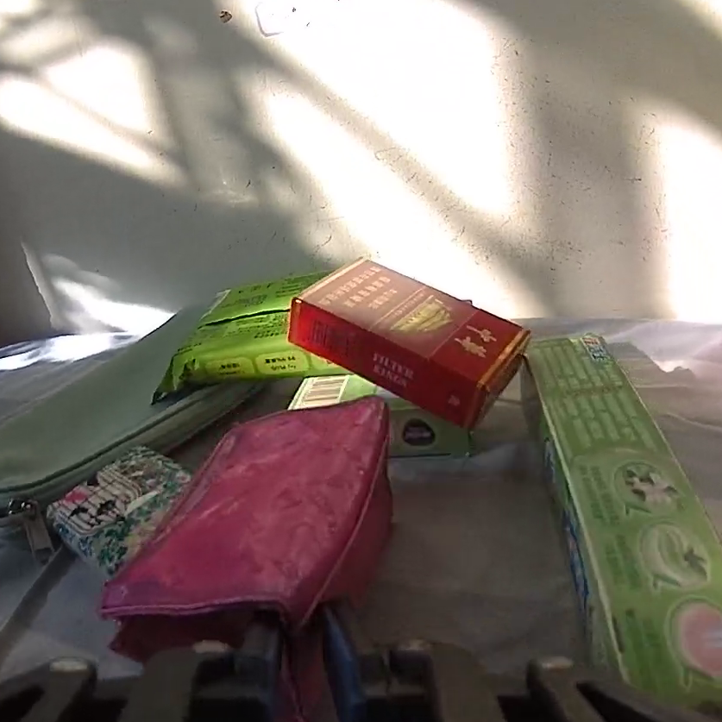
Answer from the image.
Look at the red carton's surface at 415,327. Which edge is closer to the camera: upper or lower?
Lower.
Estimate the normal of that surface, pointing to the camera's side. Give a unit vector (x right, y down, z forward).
(0.15, -0.80, -0.58)
